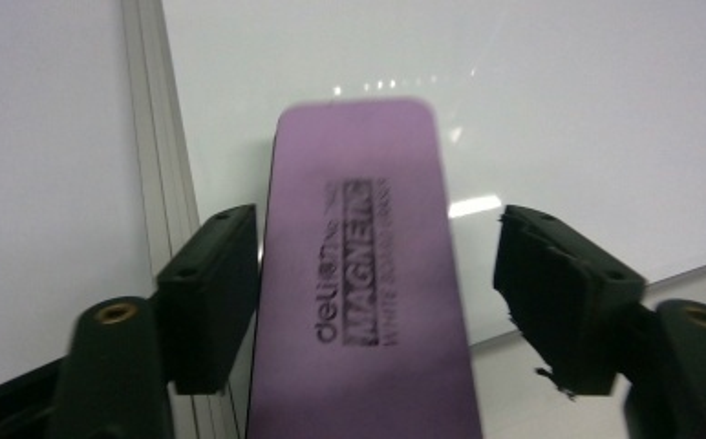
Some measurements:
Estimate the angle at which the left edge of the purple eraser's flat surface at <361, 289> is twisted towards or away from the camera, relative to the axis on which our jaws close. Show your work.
Normal (right, down, forward): [0.01, -0.48, -0.88]
Line between the fingertips: [1.00, 0.00, 0.03]
Result: Away by 1 deg.

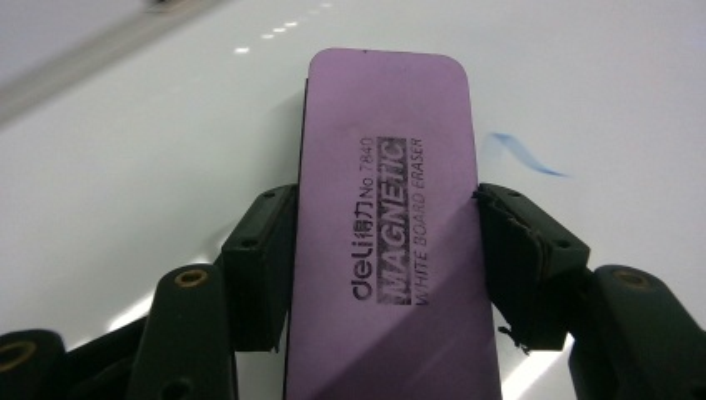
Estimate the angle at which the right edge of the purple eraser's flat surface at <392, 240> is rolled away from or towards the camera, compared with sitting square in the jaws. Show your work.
Normal (right, down, forward): [0.05, -0.35, -0.94]
Line between the fingertips: [1.00, 0.00, 0.00]
Result: Away by 3 deg.

